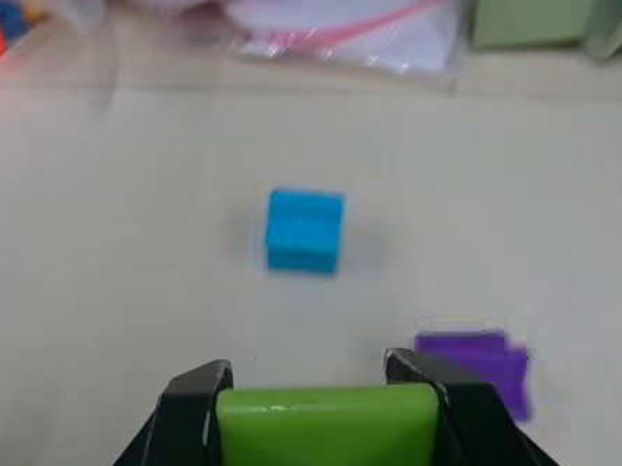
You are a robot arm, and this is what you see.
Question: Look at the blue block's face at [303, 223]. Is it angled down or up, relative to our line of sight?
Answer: Up.

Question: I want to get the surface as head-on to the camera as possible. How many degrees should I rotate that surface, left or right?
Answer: Turn it left by 1°.

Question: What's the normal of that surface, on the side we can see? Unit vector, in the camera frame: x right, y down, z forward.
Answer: (0.03, -0.49, -0.87)

